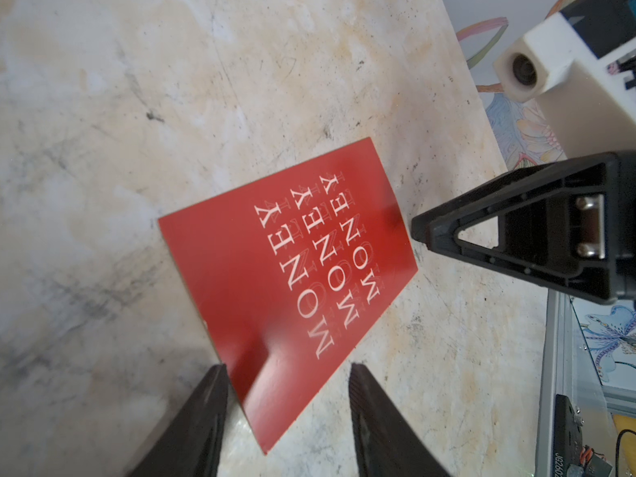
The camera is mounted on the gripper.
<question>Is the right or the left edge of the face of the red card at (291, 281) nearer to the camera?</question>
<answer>Left.</answer>
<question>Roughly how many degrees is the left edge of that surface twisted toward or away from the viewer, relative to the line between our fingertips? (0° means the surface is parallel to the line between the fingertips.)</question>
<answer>Toward by 37°.</answer>
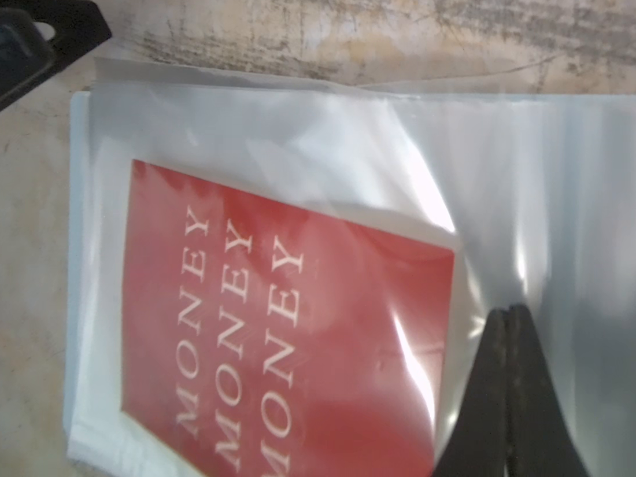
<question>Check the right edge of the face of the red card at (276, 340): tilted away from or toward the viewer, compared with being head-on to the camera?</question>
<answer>Toward.</answer>
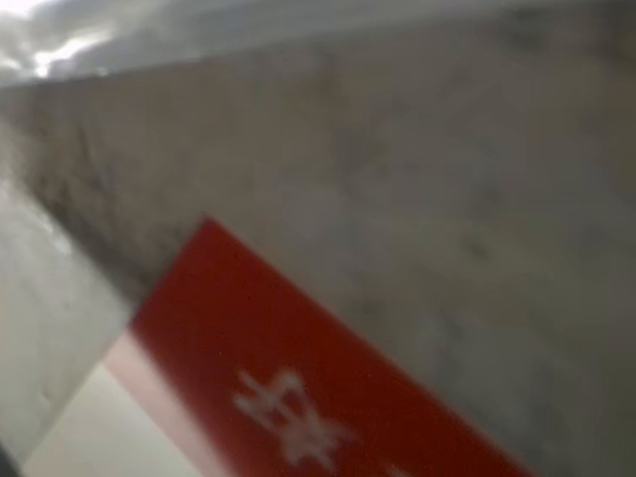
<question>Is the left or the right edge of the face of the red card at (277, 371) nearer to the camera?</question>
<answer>Right.</answer>
